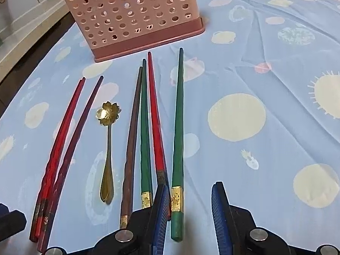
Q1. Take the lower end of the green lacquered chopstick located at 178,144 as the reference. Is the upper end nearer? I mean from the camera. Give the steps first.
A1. Ends: upper 181,48; lower 176,241
Axis, lower to upper (right, down, forward): x=0.04, y=-0.74, z=0.68
Result: nope

